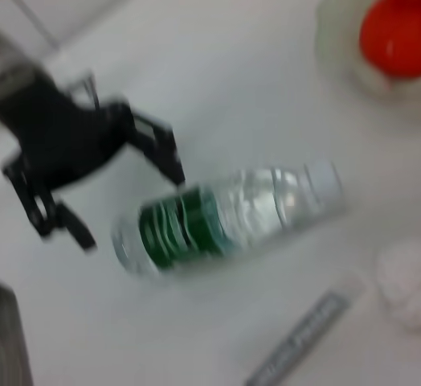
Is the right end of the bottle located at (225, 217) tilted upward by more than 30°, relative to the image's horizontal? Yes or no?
no

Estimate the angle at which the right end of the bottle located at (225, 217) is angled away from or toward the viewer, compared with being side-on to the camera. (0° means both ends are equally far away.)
5° toward

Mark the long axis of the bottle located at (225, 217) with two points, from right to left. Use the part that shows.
(339, 181) and (115, 252)

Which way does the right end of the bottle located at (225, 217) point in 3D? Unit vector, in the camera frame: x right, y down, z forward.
(0.95, -0.31, -0.10)

